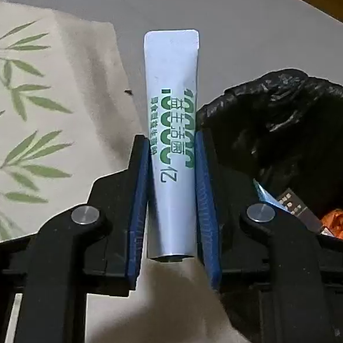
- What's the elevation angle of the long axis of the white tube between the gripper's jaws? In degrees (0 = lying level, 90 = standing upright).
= 8°
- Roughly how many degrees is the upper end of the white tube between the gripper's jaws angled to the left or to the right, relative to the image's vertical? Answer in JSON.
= {"direction": "left", "degrees": 1}
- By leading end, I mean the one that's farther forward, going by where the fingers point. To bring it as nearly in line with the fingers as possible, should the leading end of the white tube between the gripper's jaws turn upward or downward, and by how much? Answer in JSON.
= {"turn": "down", "degrees": 36}
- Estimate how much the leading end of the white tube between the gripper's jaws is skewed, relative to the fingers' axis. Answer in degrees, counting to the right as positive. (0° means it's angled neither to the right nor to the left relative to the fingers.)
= -1
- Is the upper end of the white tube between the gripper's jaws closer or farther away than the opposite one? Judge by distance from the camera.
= farther away
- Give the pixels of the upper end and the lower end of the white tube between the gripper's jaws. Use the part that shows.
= (170,30) and (174,259)
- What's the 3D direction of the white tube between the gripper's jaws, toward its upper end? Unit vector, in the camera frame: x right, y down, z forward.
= (-0.02, -0.94, 0.35)
